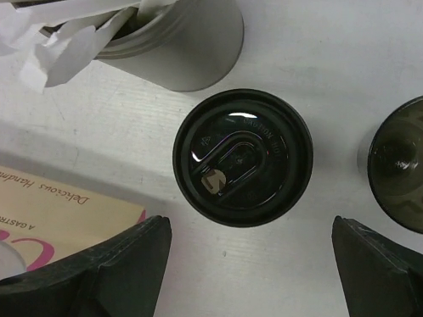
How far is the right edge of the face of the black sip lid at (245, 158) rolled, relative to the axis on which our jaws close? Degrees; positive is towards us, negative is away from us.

6

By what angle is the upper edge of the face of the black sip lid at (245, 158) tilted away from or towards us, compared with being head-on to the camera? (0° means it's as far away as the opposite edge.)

towards by 1 deg

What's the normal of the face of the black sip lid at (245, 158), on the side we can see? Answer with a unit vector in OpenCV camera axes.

[-0.21, 0.02, -0.98]

